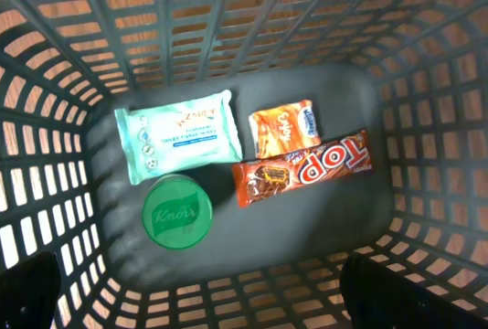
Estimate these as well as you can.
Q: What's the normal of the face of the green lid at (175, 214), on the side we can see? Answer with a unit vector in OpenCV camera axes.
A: (0.25, 0.03, -0.97)
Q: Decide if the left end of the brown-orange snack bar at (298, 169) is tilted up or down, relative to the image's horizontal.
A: Down.
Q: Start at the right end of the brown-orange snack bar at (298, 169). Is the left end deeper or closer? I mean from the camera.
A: Closer.
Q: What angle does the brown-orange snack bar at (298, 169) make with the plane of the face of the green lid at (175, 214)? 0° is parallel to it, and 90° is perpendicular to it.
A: 0°.
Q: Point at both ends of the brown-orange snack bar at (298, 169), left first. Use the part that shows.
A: (234, 187) and (371, 149)
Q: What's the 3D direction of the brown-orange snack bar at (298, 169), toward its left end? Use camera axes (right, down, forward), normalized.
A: (-0.94, 0.26, -0.23)
